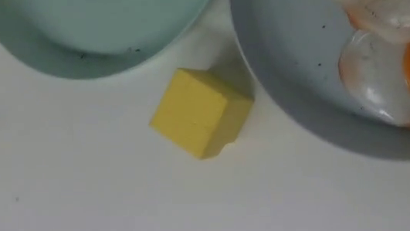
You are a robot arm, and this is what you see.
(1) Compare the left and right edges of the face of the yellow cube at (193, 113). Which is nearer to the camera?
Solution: Right
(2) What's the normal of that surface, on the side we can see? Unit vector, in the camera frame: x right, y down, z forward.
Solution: [-0.44, 0.01, -0.90]
